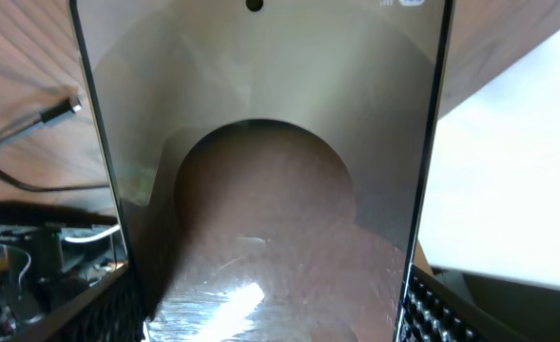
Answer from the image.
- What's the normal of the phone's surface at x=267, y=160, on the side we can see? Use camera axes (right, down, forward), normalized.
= (-0.03, 0.31, -0.95)
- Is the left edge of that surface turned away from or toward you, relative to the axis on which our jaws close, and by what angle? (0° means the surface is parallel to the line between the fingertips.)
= 2° away from me
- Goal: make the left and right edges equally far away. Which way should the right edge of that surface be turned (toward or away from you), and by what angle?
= Turn it 4° away from me
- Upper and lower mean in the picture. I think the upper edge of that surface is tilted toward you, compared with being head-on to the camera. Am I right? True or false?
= True
